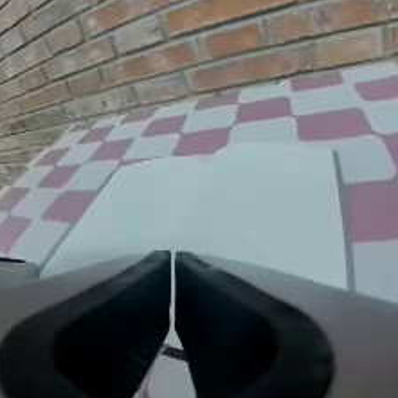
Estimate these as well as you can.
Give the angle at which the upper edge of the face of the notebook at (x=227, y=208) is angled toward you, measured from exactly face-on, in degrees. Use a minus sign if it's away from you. -44
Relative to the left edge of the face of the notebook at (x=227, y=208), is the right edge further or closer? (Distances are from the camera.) Closer.
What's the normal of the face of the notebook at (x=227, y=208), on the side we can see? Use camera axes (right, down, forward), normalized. [-0.32, -0.69, -0.65]
